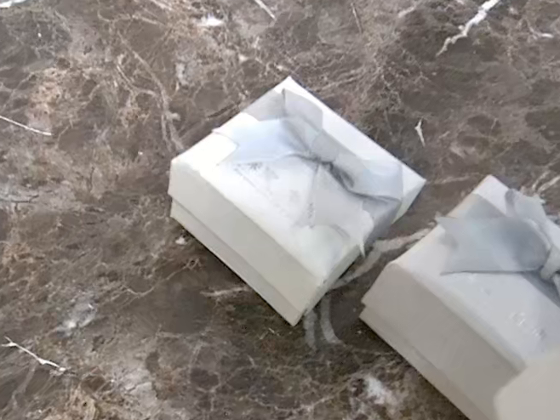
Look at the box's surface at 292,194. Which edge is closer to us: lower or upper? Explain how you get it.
Normal (right, down, forward): [0.22, -0.58, -0.78]
Result: The lower edge.
